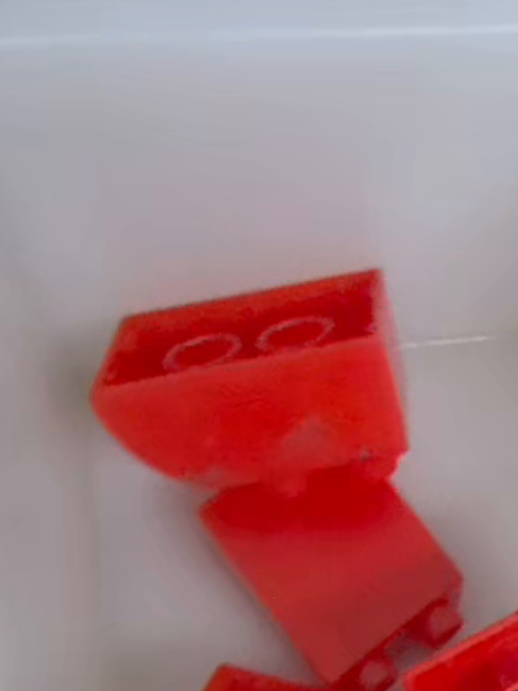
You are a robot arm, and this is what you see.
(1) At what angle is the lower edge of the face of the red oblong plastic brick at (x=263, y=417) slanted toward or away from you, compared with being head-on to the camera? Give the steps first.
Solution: Normal (right, down, forward): (-0.09, 0.45, -0.89)
Result: 30 degrees away from me
